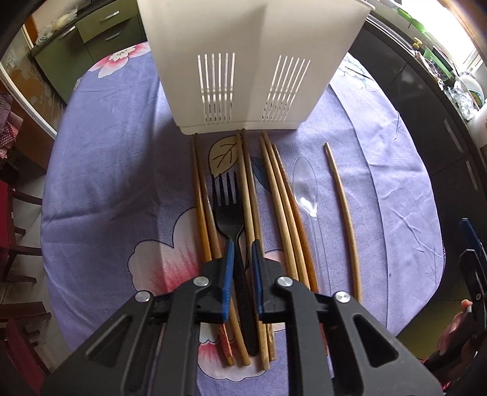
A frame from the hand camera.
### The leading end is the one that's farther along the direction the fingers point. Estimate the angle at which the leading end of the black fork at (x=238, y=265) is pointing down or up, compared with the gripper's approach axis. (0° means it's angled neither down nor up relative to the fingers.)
up by 59°

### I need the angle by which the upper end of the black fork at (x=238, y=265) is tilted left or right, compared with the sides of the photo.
left by 9°

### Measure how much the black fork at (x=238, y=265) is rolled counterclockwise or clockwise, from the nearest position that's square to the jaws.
counterclockwise by 11°

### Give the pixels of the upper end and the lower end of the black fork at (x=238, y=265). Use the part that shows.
(x=224, y=173) and (x=254, y=355)

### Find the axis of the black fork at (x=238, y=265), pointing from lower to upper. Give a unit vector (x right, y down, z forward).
(-0.16, -0.95, 0.27)

